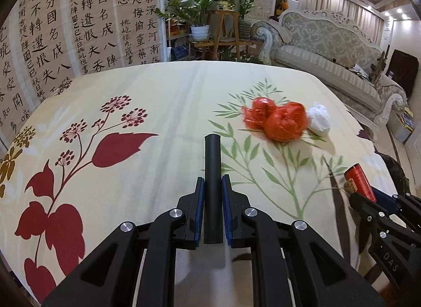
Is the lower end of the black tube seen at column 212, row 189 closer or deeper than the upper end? Closer
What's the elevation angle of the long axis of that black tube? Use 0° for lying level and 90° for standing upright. 6°
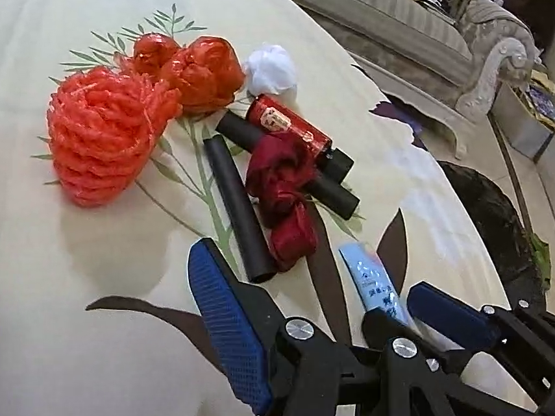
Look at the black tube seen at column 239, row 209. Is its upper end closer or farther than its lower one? Farther
